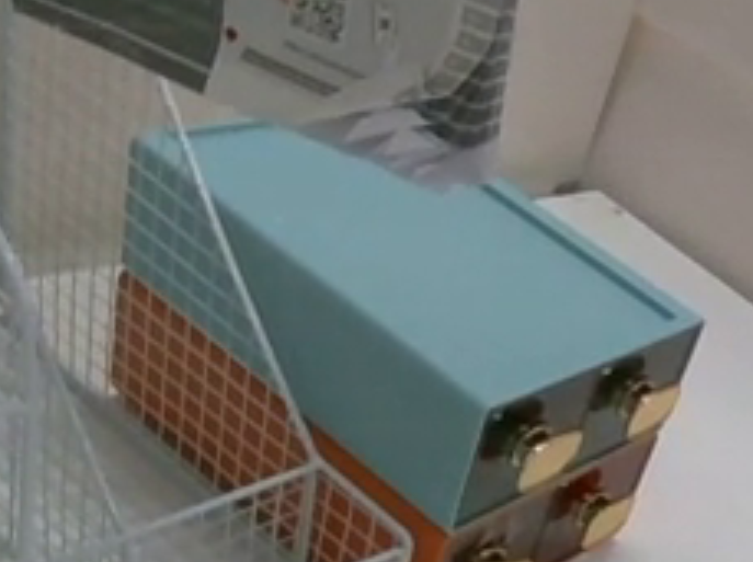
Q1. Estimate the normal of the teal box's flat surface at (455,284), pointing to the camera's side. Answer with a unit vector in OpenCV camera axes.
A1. [0.21, -0.85, -0.49]

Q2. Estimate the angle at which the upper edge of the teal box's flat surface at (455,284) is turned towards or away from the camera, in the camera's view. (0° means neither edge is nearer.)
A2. Away from the camera by 60°.

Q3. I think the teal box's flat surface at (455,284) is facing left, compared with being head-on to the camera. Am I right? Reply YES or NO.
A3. NO

